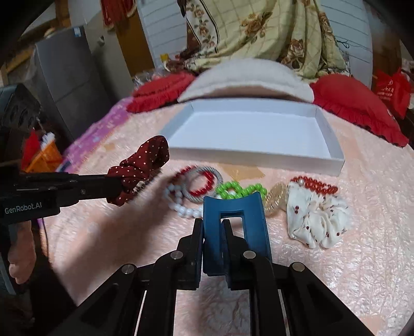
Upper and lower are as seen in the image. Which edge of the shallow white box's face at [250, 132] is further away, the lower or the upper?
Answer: Upper
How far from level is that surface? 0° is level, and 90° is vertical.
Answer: 0 deg
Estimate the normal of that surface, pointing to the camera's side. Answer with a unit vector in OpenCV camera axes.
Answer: x=-0.20, y=-0.72, z=-0.67
